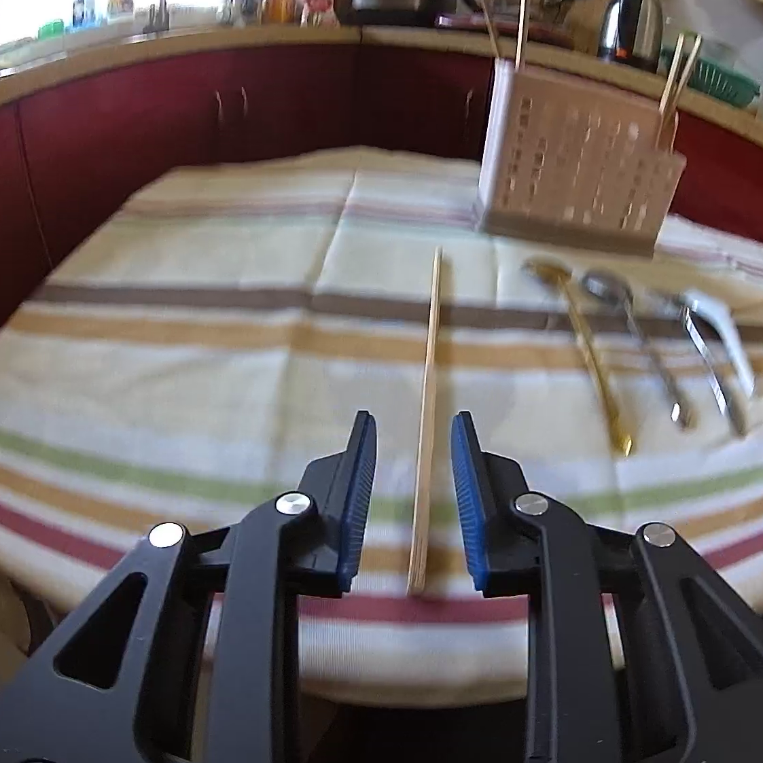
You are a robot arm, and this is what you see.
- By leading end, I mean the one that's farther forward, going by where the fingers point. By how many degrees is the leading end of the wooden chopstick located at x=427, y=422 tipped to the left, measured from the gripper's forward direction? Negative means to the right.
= -5
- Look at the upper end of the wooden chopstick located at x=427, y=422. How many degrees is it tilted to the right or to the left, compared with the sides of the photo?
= right by 4 degrees
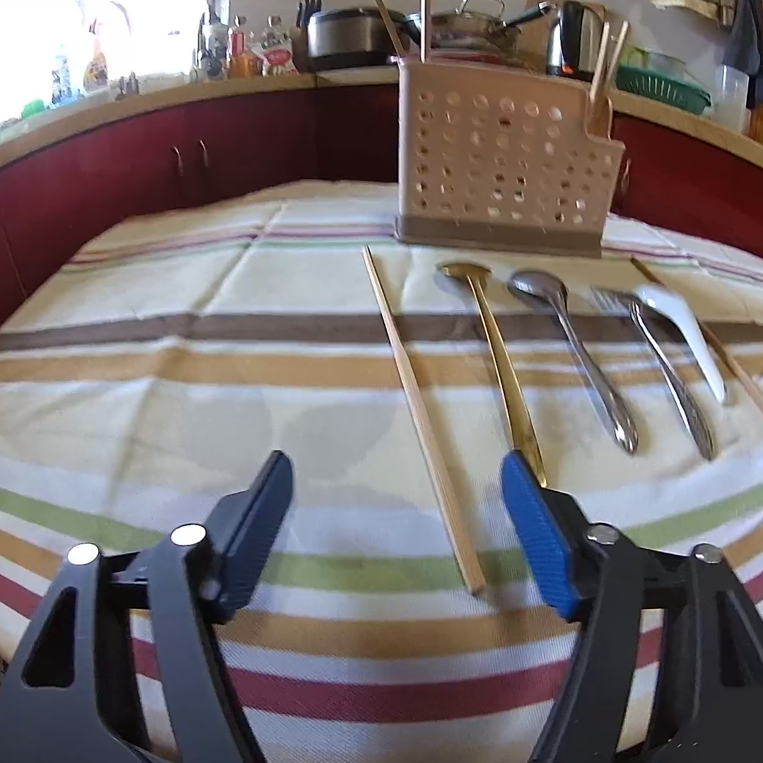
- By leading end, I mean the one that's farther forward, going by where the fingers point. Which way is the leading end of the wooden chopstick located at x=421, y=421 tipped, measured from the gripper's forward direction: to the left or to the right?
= left
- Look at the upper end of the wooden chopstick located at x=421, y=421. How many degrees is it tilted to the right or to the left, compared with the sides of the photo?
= left by 18 degrees
